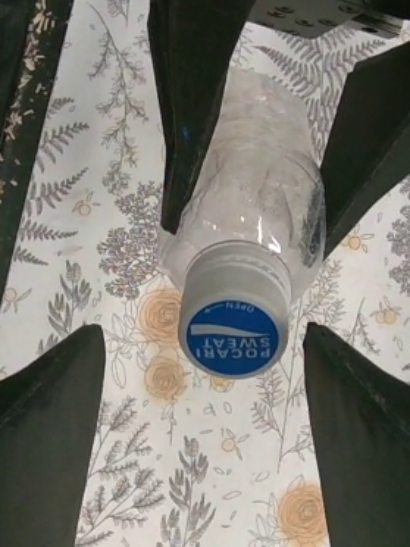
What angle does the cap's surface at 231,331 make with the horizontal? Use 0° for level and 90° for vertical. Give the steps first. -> Normal (right, down, forward): (-0.08, 0.51, -0.86)
Up: (0.20, -0.02, -0.98)
Result: 35 deg
